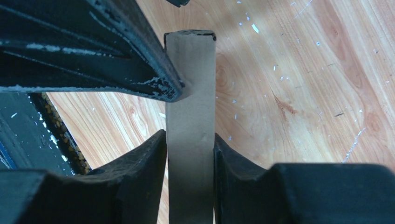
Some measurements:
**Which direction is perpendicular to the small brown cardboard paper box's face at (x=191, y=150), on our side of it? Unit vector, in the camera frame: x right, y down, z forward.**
[0.02, 0.11, -0.99]

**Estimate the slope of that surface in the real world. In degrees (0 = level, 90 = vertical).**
8 deg

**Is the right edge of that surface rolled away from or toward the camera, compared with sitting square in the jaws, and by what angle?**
2 deg away

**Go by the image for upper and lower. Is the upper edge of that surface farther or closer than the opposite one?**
closer

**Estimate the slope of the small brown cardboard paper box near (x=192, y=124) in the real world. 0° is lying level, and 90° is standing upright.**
2 deg

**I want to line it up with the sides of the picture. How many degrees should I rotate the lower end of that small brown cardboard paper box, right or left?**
turn it 2 deg right

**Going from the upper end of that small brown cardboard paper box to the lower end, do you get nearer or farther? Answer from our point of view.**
farther

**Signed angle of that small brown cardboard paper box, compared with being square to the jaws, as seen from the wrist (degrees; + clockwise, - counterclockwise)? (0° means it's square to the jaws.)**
4

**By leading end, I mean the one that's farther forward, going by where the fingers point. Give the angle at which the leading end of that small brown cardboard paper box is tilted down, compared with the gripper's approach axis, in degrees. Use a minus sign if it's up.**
-46

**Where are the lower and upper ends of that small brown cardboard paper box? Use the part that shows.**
(x=187, y=223) and (x=196, y=29)

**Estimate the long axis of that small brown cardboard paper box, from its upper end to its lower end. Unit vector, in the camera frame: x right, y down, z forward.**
[-0.05, 0.99, 0.12]

